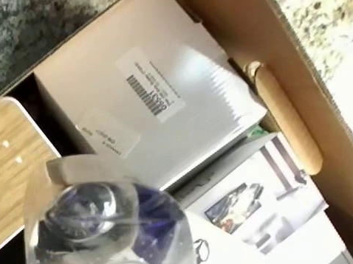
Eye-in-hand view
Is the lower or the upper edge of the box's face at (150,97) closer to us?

Lower

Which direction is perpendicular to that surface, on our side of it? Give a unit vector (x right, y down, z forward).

(0.14, -0.25, -0.96)

